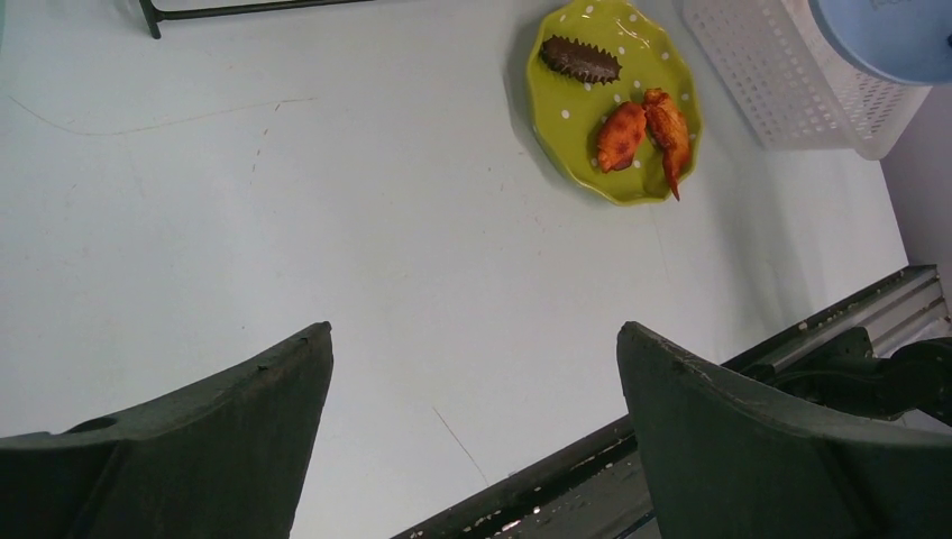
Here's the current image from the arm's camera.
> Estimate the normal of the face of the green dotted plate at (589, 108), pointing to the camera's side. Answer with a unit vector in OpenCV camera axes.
x=0.41, y=-0.10, z=-0.91
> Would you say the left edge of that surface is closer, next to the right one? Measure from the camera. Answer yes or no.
yes
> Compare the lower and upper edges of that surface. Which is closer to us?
the lower edge
